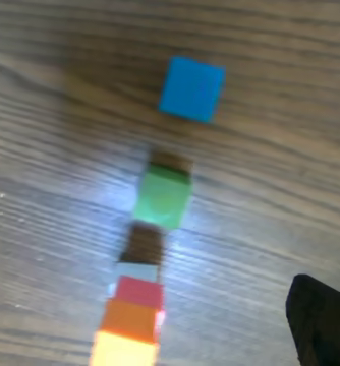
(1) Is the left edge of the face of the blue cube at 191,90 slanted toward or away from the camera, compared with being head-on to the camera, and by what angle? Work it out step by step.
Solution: Normal (right, down, forward): (0.02, 0.23, -0.97)
Result: Toward by 5°
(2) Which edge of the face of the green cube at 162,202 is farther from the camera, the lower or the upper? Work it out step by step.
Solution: Normal (right, down, forward): (0.03, 0.22, -0.98)
Result: Lower
